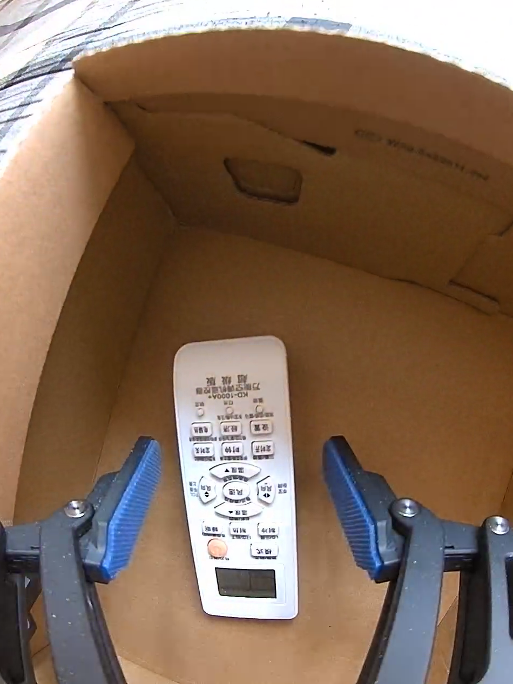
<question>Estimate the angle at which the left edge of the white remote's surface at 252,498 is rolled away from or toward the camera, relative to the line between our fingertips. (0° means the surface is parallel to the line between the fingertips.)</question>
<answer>away from the camera by 11 degrees</answer>
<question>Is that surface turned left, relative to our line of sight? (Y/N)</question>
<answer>Y</answer>
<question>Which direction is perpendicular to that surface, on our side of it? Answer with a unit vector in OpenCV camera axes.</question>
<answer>x=-0.14, y=-0.08, z=-0.99</answer>
